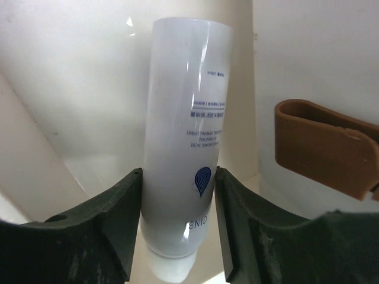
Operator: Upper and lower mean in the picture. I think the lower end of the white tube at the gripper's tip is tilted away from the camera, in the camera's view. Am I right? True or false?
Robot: True
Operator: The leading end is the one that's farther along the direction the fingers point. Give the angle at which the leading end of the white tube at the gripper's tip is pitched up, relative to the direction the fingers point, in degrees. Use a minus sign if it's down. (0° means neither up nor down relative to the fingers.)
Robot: 59
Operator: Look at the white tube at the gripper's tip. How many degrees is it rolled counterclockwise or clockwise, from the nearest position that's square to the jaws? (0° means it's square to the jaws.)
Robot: Clockwise by 8°
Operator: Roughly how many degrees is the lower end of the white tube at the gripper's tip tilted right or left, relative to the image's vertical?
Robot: Left by 5°
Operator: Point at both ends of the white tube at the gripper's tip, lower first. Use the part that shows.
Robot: <172, 257> and <193, 18>
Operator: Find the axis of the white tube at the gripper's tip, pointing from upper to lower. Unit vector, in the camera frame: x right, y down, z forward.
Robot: x=-0.09, y=0.94, z=0.32
